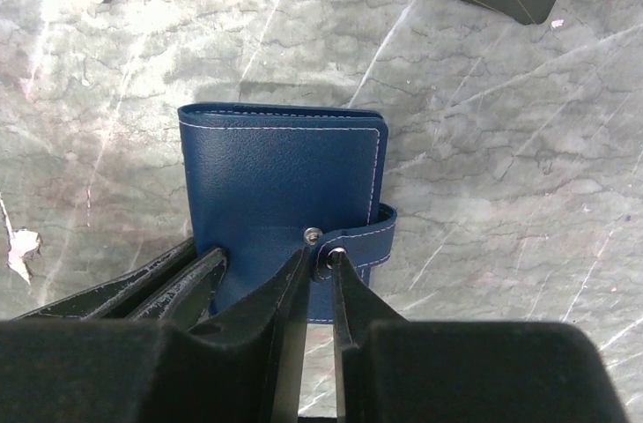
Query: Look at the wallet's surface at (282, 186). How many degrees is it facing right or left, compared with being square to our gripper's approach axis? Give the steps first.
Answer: Normal (right, down, forward): [0.03, 0.54, -0.84]
Fingers: [0.03, -0.77, 0.64]
Result: 4 degrees right.
